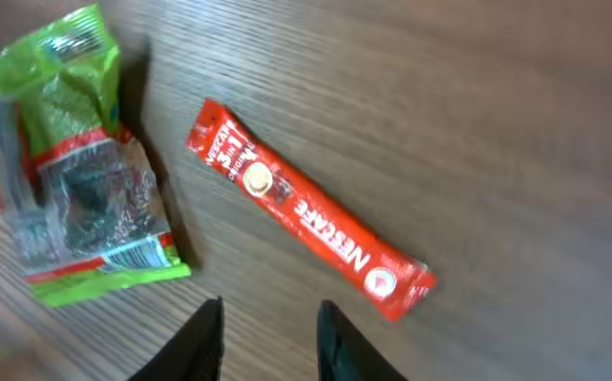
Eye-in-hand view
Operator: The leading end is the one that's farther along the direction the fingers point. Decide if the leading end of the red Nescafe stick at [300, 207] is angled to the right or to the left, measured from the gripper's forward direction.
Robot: Left
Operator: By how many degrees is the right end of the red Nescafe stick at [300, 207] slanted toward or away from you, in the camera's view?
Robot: Toward by 7 degrees
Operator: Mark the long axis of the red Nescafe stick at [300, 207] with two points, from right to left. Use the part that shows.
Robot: [415, 307] and [193, 115]
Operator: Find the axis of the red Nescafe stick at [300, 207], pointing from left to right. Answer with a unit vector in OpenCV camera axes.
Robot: [0.76, 0.64, -0.13]
